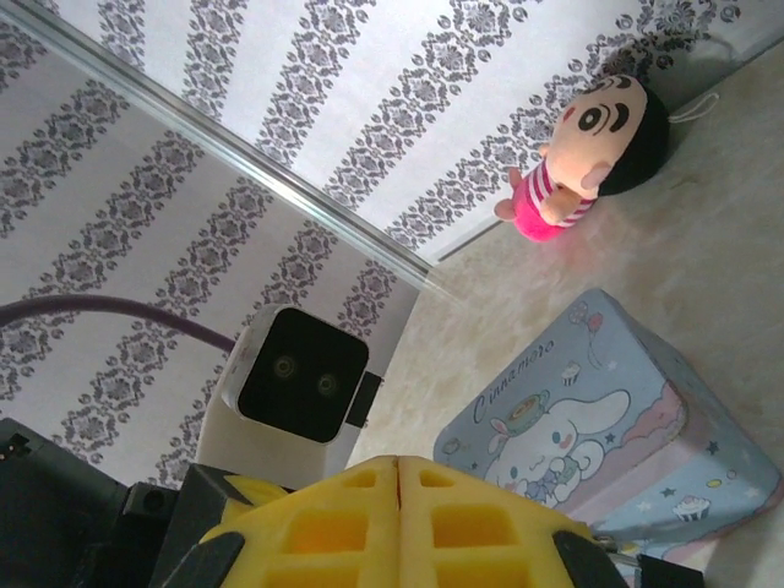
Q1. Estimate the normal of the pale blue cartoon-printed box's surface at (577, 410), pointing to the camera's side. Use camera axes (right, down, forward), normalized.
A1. (-0.83, -0.50, -0.26)

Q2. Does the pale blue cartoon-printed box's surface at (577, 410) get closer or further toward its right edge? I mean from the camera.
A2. Closer.

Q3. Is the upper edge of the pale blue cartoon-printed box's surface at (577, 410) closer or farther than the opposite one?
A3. Farther.

